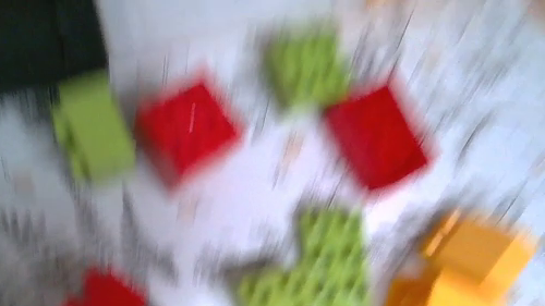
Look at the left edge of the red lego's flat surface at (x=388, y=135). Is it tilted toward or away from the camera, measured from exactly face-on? Toward the camera.
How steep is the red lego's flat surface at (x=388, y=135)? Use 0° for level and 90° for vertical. 2°.
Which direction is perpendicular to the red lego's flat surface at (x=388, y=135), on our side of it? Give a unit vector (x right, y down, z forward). (0.32, -0.27, -0.91)
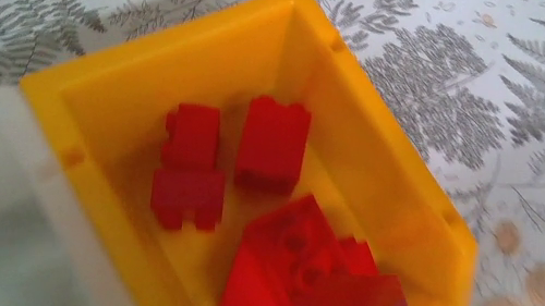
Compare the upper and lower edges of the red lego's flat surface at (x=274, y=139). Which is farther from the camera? The upper edge.
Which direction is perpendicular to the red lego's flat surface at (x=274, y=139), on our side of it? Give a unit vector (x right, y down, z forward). (0.12, -0.33, -0.94)
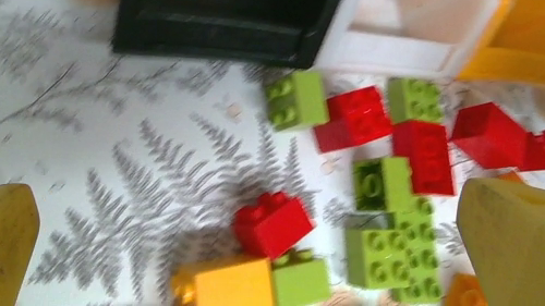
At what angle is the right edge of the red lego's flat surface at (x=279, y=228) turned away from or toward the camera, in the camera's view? Away from the camera by 27°.
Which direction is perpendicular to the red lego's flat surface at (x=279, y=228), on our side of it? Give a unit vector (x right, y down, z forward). (0.45, -0.13, -0.89)
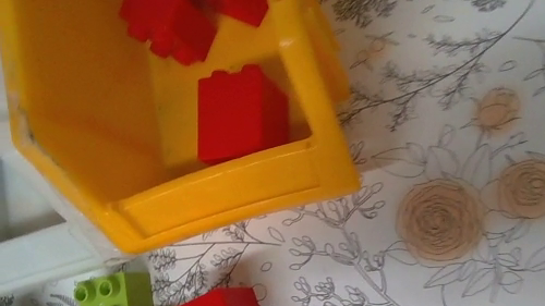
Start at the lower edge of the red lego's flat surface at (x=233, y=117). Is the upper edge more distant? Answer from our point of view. Yep.
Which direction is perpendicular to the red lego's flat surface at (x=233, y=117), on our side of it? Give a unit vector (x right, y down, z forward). (-0.41, -0.25, -0.88)
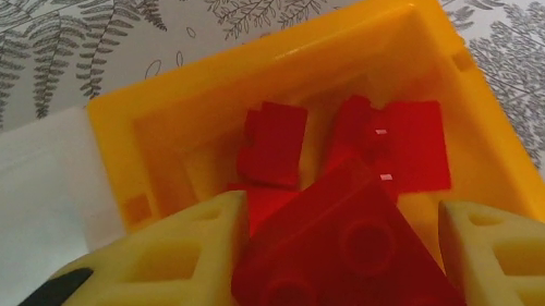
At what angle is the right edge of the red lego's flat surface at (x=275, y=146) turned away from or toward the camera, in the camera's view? 0°.
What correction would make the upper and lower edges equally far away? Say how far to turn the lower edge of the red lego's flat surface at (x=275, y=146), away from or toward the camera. Turn it away from the camera by 8°.
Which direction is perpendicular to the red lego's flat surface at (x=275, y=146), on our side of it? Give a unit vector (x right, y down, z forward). (-0.01, -0.12, -0.99)
